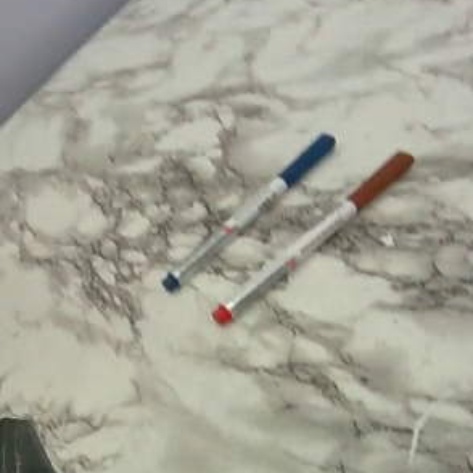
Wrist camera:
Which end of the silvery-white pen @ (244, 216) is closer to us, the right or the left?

The left end

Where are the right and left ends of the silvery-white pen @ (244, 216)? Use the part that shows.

(333, 137) and (164, 288)

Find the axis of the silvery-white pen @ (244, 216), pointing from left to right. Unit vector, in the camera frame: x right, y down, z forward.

[0.69, -0.64, 0.34]

